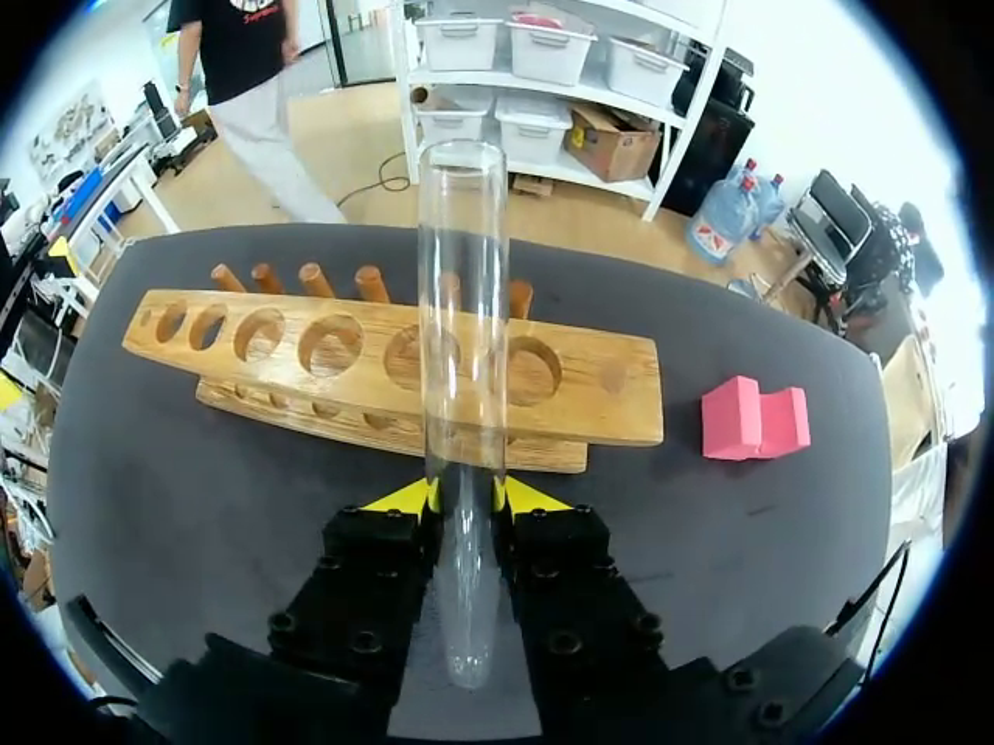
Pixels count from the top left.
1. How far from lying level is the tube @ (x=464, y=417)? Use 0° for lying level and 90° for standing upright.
26°
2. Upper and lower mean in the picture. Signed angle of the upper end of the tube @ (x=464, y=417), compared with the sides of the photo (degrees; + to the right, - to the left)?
-1
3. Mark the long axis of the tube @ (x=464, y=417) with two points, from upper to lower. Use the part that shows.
(x=464, y=140) and (x=471, y=688)
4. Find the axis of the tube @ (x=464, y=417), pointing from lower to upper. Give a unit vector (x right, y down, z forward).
[0.00, -1.00, -0.07]
